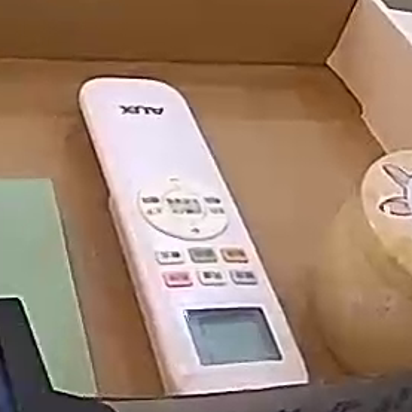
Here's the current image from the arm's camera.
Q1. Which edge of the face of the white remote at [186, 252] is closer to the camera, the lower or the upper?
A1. lower

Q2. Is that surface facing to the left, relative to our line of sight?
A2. no

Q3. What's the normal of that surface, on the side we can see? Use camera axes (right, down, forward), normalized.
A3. (0.27, -0.74, -0.62)

